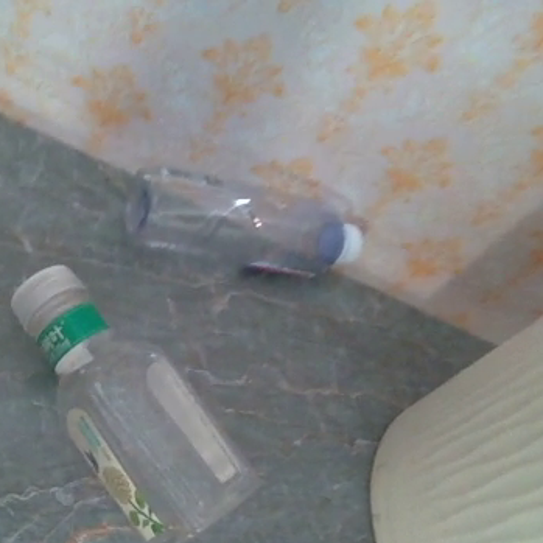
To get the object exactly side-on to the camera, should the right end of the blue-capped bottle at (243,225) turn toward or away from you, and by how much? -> turn it 33 degrees toward me
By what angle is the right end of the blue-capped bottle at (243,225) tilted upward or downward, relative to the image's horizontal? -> 13 degrees downward
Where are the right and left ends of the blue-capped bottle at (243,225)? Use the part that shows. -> (361,251) and (127,199)
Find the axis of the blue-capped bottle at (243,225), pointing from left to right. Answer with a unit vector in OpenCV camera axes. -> (0.81, 0.16, 0.57)
